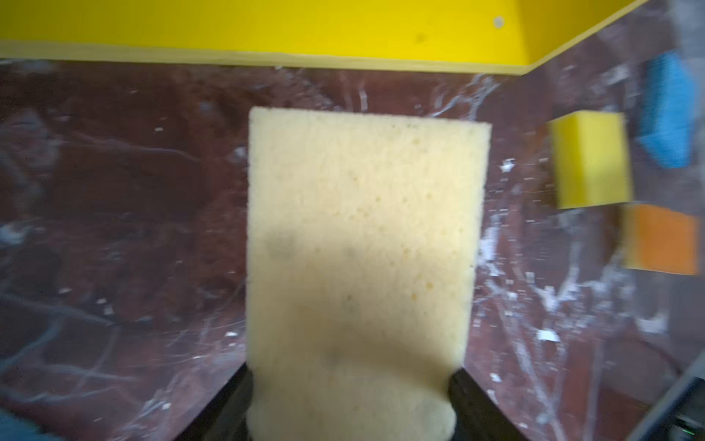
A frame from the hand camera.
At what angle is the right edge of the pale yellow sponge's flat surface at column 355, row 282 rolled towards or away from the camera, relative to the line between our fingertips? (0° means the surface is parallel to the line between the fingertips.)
2 deg towards the camera
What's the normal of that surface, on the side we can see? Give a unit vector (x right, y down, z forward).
(-0.02, 0.07, -1.00)
